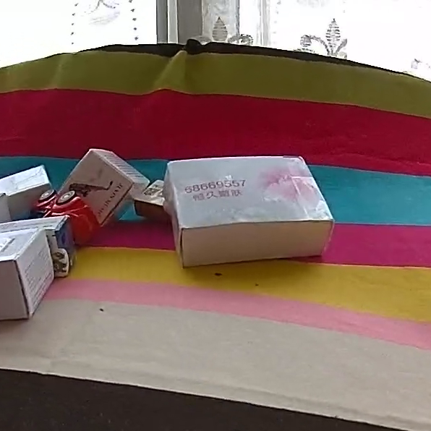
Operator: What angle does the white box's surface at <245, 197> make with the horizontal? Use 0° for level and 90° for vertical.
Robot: 23 degrees
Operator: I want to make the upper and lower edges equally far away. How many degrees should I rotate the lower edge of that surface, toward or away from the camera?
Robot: Turn it 48 degrees away from the camera
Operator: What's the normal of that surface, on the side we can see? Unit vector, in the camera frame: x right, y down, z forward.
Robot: x=0.04, y=-0.72, z=-0.70
